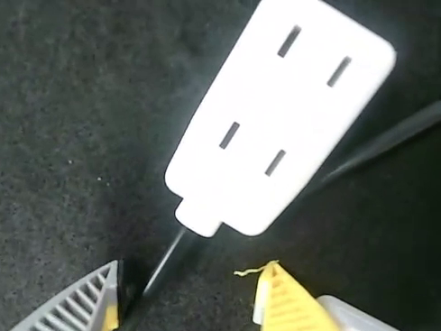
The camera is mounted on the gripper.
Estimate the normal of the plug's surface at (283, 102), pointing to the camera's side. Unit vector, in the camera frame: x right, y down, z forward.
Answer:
x=0.01, y=0.14, z=-0.99
